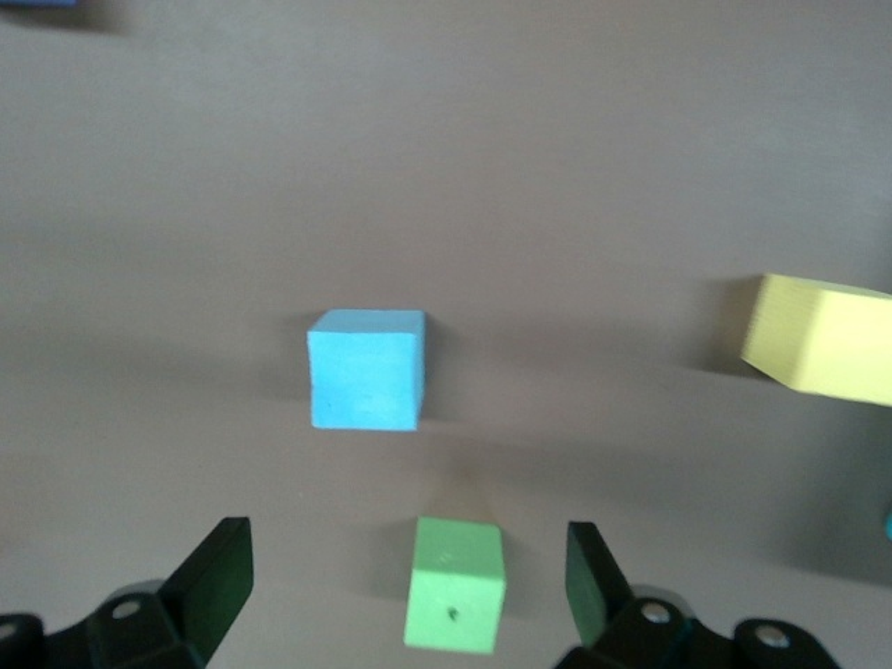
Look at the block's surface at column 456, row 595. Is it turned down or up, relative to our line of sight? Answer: Down.
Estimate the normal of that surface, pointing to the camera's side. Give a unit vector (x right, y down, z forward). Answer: (-0.01, 0.24, -0.97)
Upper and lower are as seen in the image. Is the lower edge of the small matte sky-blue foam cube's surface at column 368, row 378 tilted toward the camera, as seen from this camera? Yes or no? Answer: No.
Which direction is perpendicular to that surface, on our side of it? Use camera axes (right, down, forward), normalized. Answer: (-0.02, 0.26, -0.97)
